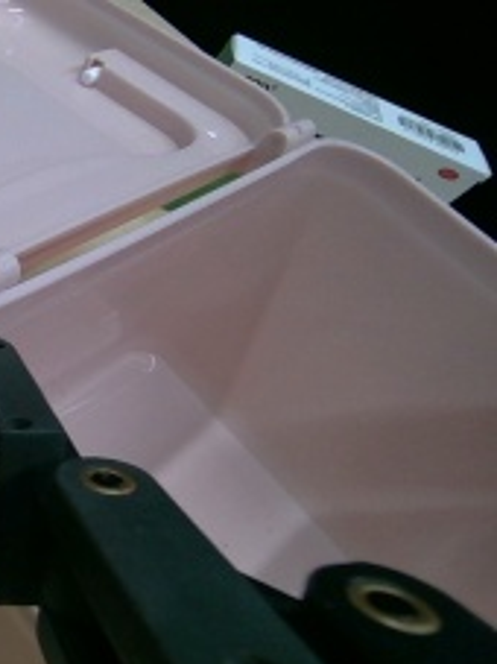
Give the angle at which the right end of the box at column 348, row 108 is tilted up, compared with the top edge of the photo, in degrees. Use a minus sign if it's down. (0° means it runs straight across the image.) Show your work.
Ends: right column 488, row 178; left column 227, row 47
Result: -27
